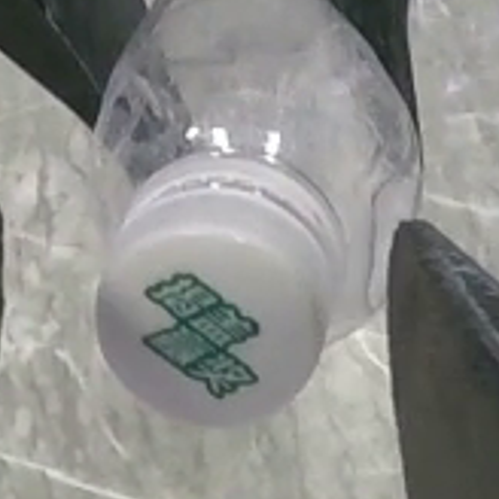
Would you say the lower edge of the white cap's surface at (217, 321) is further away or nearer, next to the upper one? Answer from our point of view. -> Further away
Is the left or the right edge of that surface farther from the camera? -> The left edge
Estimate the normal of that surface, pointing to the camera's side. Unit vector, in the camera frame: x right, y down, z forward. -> x=-0.14, y=0.41, z=-0.90
